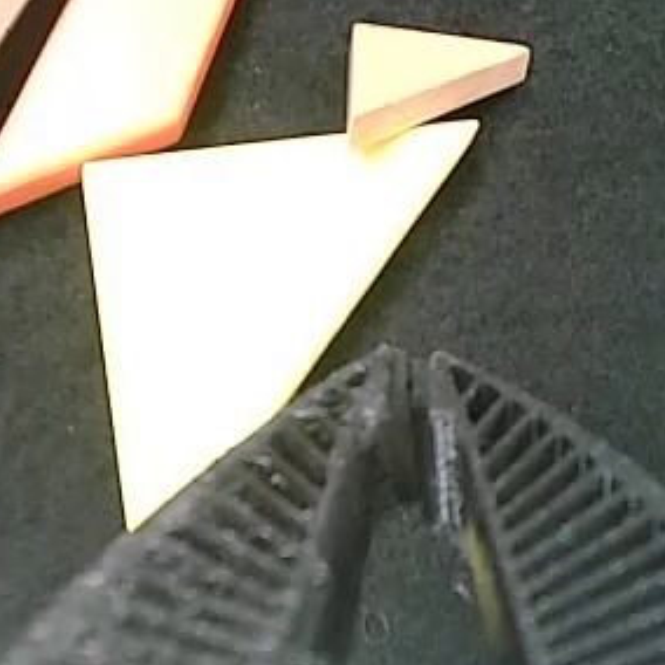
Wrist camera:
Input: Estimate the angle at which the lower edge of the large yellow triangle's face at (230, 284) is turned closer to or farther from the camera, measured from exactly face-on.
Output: closer by 20°
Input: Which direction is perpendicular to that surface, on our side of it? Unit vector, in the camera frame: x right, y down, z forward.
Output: (0.13, -0.30, -0.95)
